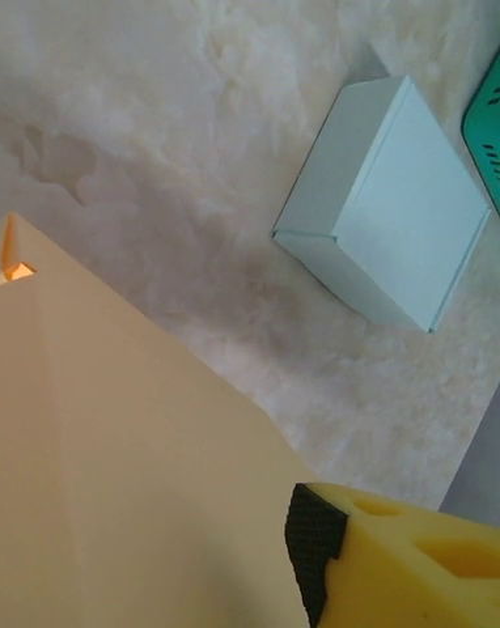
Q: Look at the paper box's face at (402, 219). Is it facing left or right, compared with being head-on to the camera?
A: right
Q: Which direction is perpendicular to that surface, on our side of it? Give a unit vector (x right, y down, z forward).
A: [0.73, 0.23, -0.64]
